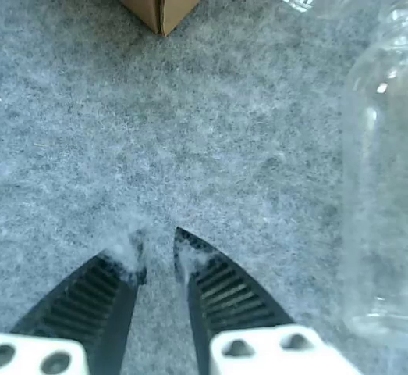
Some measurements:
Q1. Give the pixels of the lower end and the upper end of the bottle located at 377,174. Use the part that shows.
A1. 373,341 and 378,1

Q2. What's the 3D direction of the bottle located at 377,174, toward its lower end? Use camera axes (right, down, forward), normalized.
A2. [-0.05, 1.00, -0.08]

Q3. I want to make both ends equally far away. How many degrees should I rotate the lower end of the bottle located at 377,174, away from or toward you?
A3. Turn it away from me by 8°.

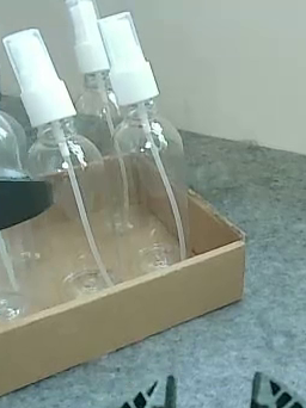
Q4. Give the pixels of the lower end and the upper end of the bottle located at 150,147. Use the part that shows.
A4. 183,264 and 112,15

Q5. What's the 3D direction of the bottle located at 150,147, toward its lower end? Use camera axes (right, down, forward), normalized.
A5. [0.25, 0.85, 0.47]

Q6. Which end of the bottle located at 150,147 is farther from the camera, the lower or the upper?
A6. Lower.

